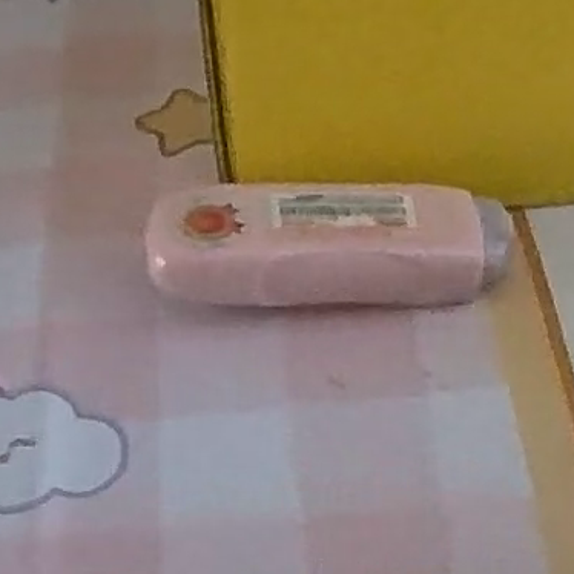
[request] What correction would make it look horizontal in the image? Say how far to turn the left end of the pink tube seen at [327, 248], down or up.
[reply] Turn it up by 1 degree
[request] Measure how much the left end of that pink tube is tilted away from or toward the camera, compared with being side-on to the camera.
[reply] Toward by 6 degrees
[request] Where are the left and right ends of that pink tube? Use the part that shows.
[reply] [144, 251] and [510, 246]
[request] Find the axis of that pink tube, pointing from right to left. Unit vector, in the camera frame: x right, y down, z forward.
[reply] (-1.00, 0.01, -0.06)
